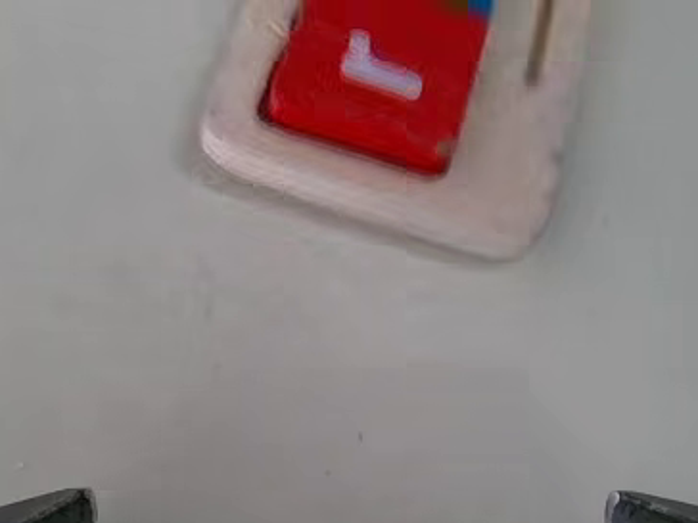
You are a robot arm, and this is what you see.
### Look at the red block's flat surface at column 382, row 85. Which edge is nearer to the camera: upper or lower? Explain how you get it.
Normal (right, down, forward): x=0.20, y=-0.46, z=-0.86
Result: Lower.

